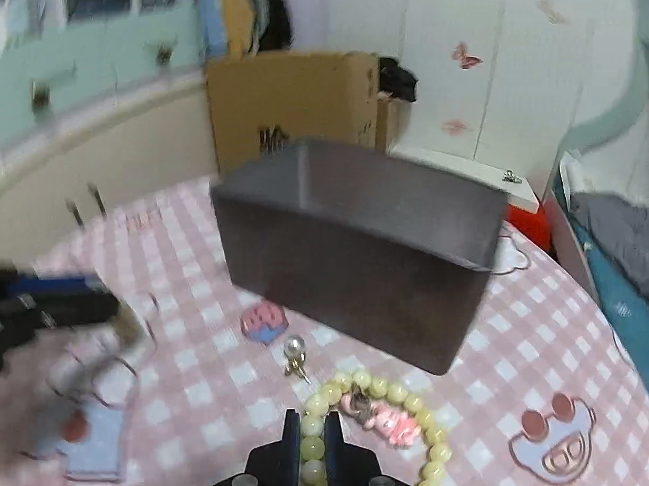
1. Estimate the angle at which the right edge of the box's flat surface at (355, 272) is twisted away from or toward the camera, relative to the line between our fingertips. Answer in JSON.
{"direction": "toward", "degrees": 32}
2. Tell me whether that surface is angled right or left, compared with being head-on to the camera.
Left.
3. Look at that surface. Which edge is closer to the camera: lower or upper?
Upper.
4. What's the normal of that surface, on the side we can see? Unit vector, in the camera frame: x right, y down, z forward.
[-0.49, 0.49, -0.72]
